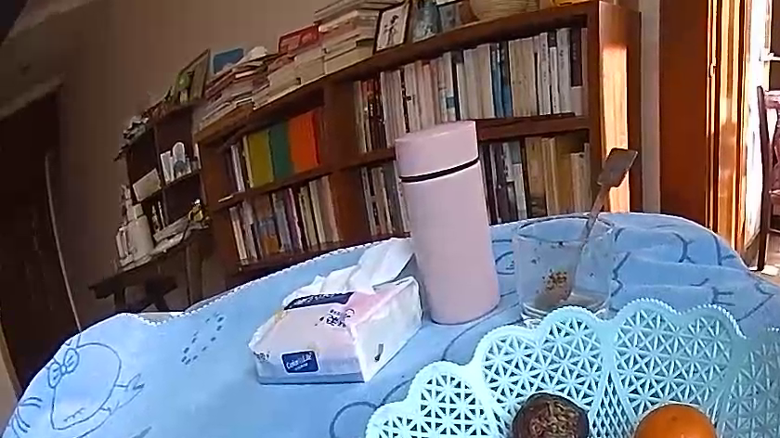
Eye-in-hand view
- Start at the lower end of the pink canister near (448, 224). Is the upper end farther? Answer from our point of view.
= Nope
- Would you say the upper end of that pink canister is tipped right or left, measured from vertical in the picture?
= Left
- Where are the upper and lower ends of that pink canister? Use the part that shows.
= (437, 125) and (465, 322)
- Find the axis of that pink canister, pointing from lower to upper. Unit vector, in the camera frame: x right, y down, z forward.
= (-0.23, -0.94, -0.25)
